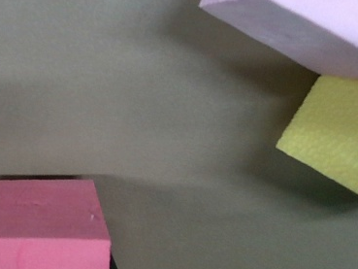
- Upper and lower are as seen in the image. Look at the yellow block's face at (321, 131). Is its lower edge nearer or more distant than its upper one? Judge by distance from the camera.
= nearer
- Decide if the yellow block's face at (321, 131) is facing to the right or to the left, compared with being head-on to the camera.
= to the left
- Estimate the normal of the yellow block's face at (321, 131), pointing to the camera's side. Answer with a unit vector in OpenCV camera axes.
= x=-0.86, y=-0.40, z=-0.32
